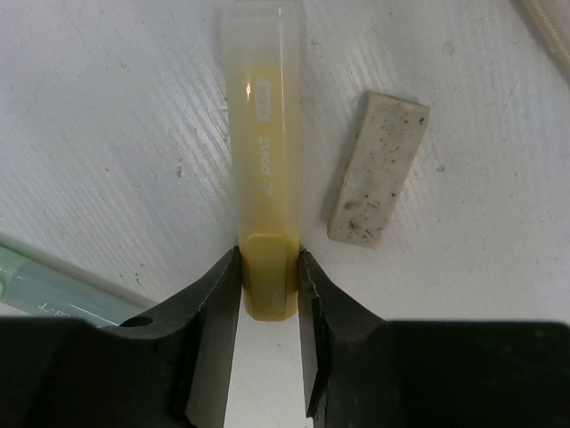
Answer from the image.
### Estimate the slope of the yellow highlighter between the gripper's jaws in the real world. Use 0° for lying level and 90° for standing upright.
3°

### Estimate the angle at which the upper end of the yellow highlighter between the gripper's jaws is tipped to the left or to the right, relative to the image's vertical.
To the left by 3°

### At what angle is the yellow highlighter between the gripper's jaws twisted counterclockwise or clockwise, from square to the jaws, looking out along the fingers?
Counterclockwise by 3°

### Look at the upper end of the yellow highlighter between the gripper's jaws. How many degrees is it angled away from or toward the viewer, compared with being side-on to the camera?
Toward the viewer by 19°

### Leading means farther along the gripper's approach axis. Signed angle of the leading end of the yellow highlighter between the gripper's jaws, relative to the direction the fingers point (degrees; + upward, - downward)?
63

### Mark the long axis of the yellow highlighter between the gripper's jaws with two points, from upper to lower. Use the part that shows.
(255, 2) and (273, 321)

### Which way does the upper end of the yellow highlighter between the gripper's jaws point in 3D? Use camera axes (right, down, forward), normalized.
[-0.03, -0.92, -0.39]

